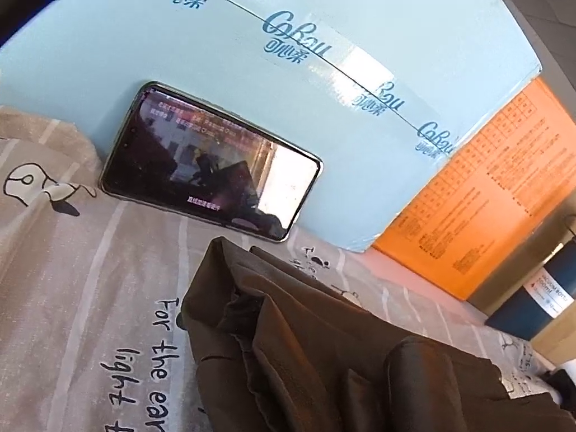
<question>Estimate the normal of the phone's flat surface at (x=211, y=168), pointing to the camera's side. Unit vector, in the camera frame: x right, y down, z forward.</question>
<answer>[0.49, 0.23, -0.84]</answer>
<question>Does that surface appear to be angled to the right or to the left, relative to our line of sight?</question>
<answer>right</answer>
